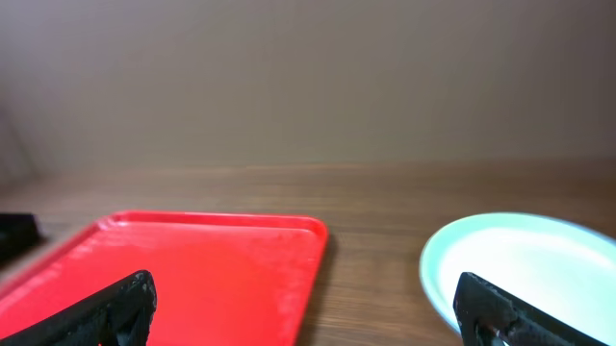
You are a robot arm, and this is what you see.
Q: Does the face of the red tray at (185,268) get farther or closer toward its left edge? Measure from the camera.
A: farther
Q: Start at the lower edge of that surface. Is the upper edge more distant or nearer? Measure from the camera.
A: more distant
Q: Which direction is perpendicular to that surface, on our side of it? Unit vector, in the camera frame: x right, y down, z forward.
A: (-0.14, -0.89, -0.43)
